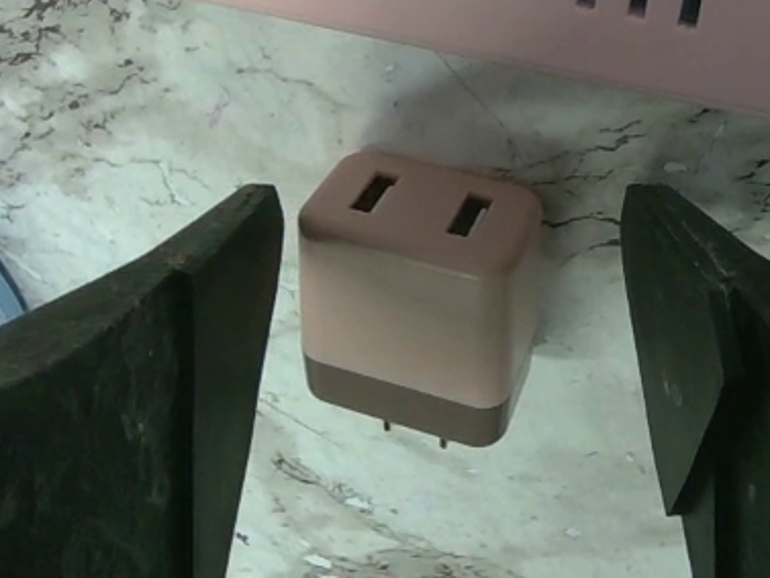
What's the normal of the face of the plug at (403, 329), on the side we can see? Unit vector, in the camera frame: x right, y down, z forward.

x=-0.38, y=0.61, z=-0.70

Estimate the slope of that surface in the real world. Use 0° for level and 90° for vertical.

4°.

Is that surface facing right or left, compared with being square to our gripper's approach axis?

Left.

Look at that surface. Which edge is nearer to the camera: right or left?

The right edge.

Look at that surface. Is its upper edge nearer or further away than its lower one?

Nearer.

